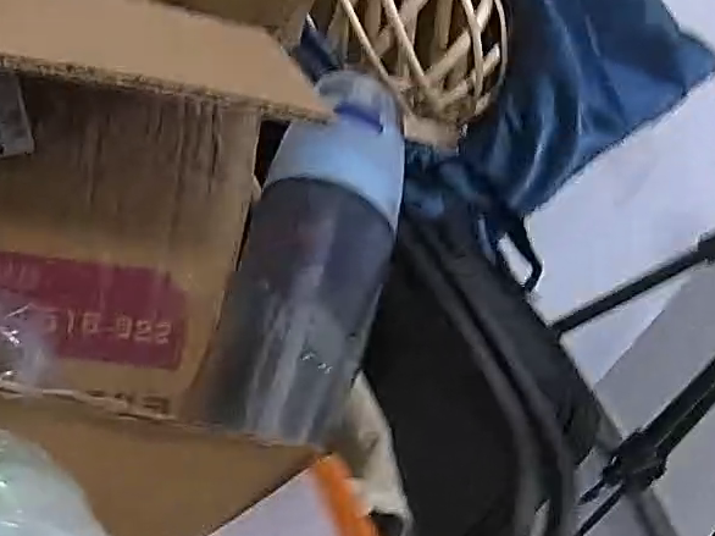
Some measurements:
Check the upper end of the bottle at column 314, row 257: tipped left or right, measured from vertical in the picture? right
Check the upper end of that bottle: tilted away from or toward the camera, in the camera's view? away
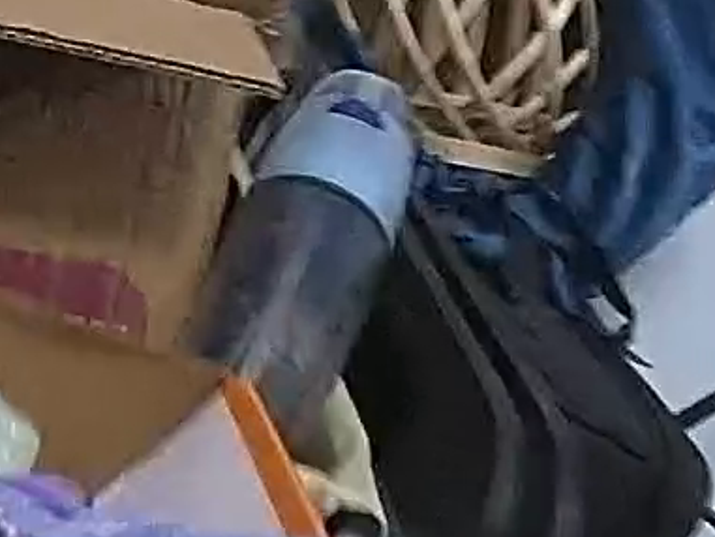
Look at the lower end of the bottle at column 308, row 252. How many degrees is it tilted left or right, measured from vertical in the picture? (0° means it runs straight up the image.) left by 17°
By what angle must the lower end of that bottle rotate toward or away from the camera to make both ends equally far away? turn it away from the camera by 29°
